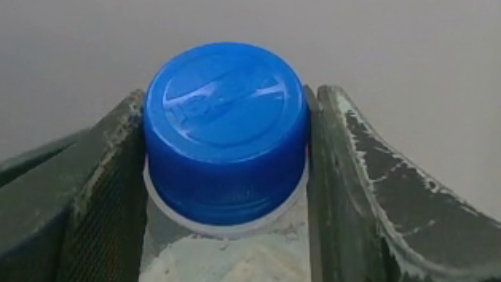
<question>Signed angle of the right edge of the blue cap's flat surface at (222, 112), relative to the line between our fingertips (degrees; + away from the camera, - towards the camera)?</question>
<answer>-1</answer>
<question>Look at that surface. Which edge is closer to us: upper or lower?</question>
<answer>Lower</answer>
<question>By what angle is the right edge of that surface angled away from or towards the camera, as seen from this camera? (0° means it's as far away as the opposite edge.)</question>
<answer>4° towards</answer>
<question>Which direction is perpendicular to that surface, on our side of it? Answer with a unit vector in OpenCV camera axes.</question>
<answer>[-0.03, -0.53, -0.85]</answer>
